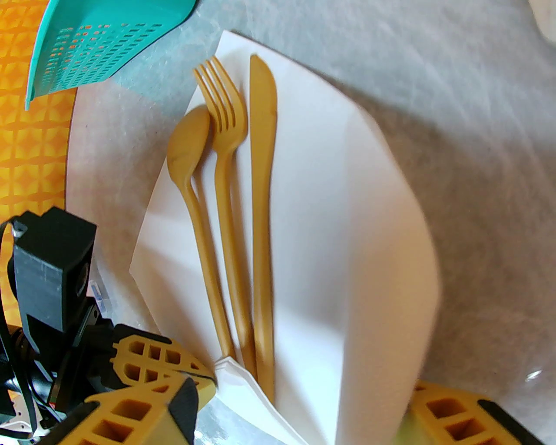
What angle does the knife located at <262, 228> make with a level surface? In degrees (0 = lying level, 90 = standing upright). 1 degree.
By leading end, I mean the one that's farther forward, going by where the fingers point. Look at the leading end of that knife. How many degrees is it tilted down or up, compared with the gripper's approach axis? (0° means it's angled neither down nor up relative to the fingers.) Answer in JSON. {"direction": "up", "degrees": 70}
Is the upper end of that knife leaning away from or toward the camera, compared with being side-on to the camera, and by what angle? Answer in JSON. {"direction": "toward", "degrees": 8}
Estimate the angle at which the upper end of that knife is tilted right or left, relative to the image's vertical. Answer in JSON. {"direction": "none", "degrees": 0}
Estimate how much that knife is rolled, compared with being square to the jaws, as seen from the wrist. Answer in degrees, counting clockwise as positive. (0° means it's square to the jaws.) 1
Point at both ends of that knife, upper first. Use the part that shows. <264, 54> and <265, 403>
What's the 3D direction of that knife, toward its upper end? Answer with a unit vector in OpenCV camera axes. x=0.00, y=-1.00, z=-0.07
